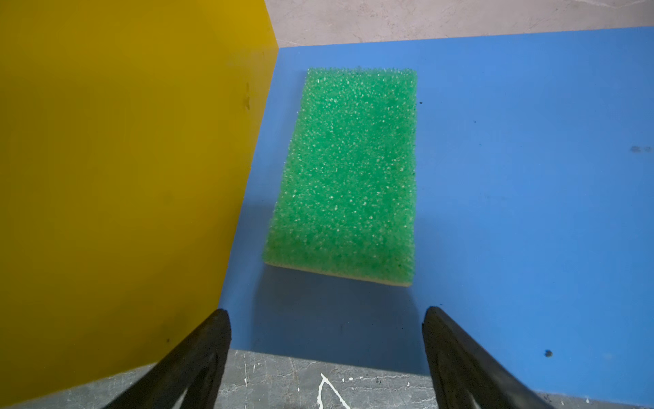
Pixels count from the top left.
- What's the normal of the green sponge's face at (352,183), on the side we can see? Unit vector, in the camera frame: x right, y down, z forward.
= (-0.12, -0.35, -0.93)
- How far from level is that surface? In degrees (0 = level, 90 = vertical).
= 1 degree
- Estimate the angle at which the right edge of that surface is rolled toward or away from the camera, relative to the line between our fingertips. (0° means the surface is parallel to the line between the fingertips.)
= toward by 8 degrees
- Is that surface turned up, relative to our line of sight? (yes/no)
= yes
